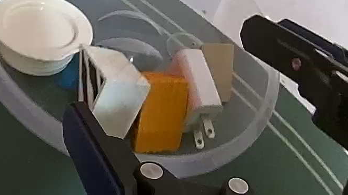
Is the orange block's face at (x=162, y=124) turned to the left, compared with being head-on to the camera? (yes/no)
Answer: no
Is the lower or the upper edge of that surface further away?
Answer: lower
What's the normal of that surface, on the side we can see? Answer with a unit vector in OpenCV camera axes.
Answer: (0.46, 0.24, -0.86)
